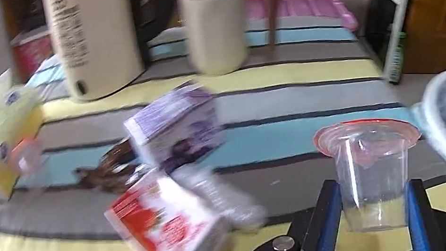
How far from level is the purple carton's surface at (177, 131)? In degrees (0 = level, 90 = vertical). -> 90 degrees
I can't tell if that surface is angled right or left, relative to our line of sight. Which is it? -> right
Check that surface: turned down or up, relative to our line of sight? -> down
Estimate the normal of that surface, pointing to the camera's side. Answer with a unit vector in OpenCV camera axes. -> [0.66, 0.39, -0.64]
